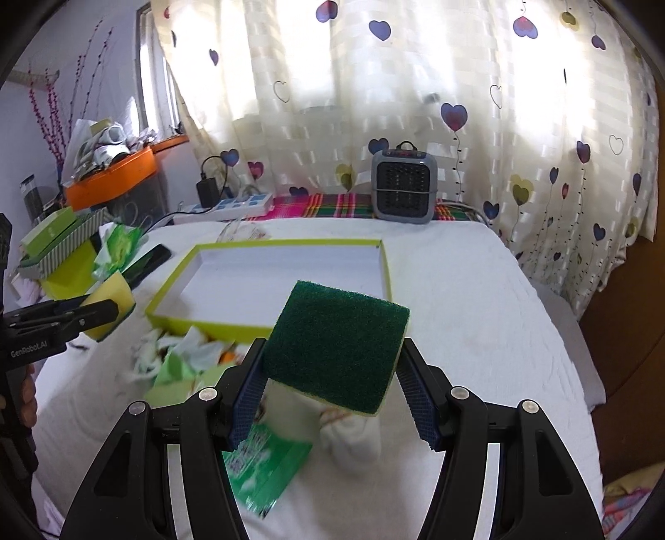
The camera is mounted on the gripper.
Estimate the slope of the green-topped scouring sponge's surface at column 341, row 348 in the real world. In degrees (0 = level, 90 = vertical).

22°

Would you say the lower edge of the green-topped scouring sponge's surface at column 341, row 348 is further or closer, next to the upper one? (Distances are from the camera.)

closer

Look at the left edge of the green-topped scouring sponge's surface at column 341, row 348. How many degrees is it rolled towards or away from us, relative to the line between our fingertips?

away from us by 8°

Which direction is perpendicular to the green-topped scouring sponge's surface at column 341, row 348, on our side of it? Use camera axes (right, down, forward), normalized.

[-0.12, -0.51, -0.85]

